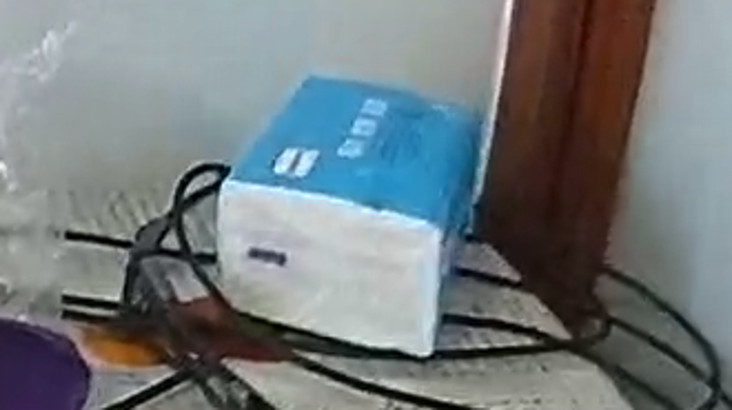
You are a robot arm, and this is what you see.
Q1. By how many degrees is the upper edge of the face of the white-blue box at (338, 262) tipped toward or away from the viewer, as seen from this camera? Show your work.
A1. Normal (right, down, forward): (-0.17, 0.31, -0.93)
Result: 21° toward the viewer.

